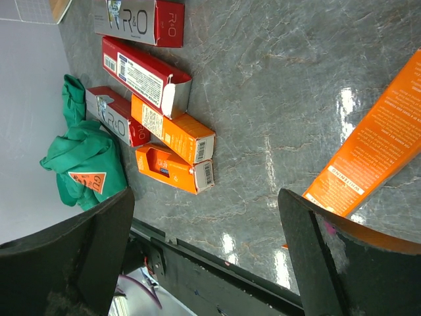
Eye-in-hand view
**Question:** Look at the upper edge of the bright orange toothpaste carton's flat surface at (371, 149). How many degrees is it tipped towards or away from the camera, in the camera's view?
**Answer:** towards the camera by 12°

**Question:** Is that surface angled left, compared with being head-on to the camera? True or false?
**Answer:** true

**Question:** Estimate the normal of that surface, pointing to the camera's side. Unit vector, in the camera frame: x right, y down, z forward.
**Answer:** [-0.75, 0.23, -0.63]

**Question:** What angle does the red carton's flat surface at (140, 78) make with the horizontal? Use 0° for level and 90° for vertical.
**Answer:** 2°

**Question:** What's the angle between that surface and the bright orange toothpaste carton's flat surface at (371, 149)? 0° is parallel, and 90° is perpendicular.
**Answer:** 2°

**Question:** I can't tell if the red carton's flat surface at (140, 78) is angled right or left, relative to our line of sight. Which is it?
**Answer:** left

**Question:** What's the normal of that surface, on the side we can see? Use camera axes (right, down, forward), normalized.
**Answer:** [-0.72, 0.23, -0.65]

